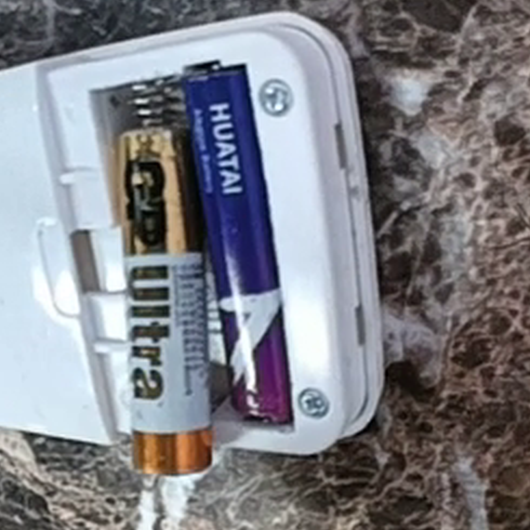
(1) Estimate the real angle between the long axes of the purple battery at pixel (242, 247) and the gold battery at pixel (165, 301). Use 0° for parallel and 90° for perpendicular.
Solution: 11 degrees
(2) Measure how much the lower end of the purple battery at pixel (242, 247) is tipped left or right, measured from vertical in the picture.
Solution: 9 degrees right
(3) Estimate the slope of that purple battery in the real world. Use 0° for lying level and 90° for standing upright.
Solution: 2 degrees
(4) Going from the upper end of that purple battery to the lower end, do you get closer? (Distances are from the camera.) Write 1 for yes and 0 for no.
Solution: 0
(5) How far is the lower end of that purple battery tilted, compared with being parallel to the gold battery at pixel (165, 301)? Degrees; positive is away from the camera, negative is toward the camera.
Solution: 10
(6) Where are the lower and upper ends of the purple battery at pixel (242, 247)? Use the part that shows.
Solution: (267, 425) and (211, 69)
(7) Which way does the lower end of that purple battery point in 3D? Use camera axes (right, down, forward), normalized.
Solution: x=0.14, y=0.96, z=0.25
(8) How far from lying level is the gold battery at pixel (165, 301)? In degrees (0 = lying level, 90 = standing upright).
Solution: 13 degrees
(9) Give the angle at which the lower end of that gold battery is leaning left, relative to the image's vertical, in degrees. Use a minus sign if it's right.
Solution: -5
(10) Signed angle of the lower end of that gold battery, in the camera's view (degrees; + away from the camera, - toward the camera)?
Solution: 7
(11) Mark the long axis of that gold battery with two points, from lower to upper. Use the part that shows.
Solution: (180, 474) and (149, 128)
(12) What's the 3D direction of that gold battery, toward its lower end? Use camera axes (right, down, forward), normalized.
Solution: x=0.08, y=0.99, z=0.07
